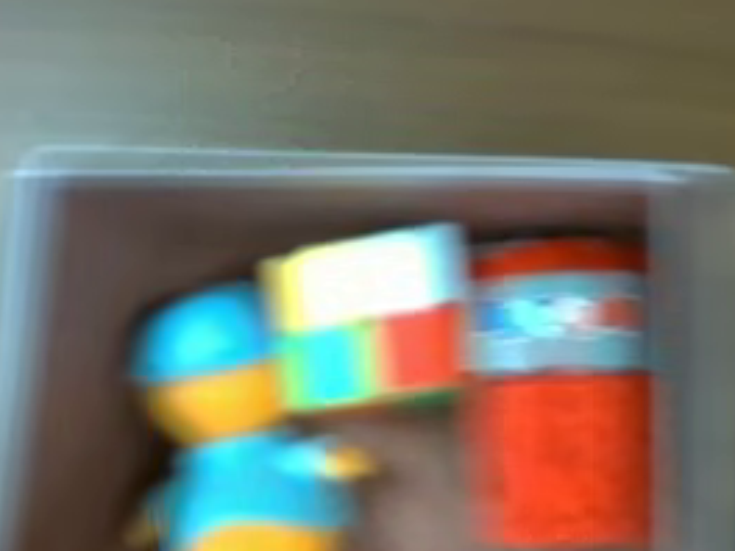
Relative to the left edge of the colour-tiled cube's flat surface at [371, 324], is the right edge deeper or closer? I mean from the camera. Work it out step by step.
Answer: Normal (right, down, forward): (-0.25, -0.16, -0.95)
Result: Closer
